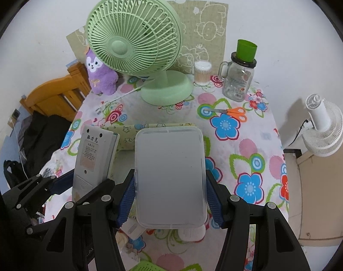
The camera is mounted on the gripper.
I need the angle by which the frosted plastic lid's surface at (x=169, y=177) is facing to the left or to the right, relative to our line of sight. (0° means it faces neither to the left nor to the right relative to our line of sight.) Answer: 6 deg left.
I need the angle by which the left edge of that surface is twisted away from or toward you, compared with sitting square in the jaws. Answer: 6 deg away.
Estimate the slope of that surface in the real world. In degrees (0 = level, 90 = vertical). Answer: 15 deg.
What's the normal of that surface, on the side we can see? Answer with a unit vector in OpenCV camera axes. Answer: x=-0.09, y=-0.27, z=-0.96
